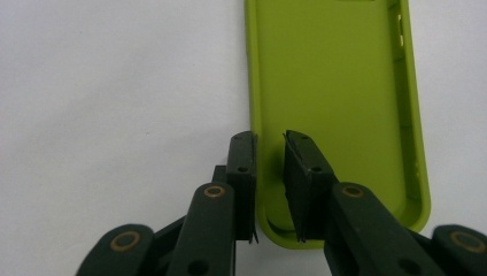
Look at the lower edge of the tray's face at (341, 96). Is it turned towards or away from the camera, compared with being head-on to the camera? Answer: Towards
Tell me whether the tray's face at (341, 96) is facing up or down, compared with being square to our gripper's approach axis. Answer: Up
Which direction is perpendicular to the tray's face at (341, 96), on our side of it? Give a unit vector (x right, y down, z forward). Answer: [0.06, -0.09, -0.99]
